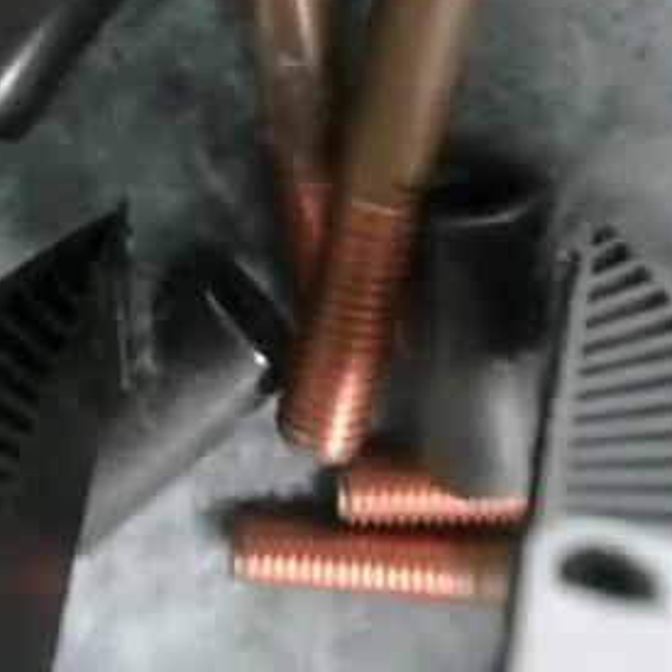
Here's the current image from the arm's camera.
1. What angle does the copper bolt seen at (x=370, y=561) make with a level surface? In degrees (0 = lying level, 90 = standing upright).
4 degrees
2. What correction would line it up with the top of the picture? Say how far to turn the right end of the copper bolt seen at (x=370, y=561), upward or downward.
turn it upward by 4 degrees
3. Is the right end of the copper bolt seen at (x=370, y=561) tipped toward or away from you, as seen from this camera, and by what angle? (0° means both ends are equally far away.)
away from me by 4 degrees
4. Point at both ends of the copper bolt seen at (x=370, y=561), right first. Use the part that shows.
(x=515, y=571) and (x=231, y=551)
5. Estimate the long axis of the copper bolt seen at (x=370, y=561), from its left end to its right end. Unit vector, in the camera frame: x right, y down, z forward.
(1.00, 0.04, 0.04)
